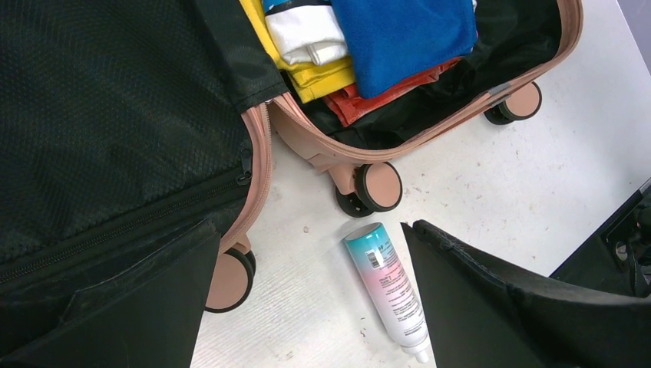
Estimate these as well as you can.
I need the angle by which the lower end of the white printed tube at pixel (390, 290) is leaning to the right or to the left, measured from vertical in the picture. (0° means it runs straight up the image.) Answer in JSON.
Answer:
{"direction": "right", "degrees": 24}
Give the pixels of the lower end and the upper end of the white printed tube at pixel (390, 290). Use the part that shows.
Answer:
(423, 362) and (362, 227)
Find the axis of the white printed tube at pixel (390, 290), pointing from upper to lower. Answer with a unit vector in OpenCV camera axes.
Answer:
[0.41, 0.91, 0.03]
